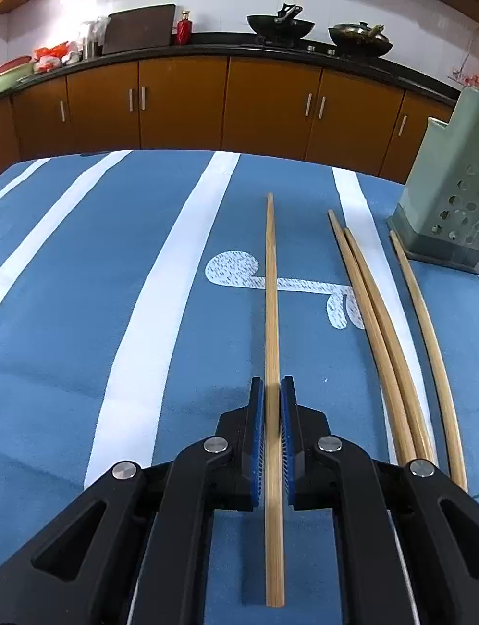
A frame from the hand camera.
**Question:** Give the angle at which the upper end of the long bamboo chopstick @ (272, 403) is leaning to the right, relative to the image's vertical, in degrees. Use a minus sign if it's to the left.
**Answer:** -1

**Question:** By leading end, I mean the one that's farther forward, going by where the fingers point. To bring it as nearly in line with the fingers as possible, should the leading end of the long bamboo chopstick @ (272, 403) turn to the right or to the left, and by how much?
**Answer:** turn it right by 1°

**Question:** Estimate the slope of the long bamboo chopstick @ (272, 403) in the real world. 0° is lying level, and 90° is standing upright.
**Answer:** 0°

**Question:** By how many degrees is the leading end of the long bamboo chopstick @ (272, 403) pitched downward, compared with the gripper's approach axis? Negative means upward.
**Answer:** -36

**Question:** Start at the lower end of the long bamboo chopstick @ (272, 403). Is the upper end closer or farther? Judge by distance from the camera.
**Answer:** farther

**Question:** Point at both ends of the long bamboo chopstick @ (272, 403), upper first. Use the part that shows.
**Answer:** (269, 193) and (275, 607)

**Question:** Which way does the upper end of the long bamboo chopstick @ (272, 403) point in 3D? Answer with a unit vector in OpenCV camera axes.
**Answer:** x=0.06, y=-0.78, z=0.63

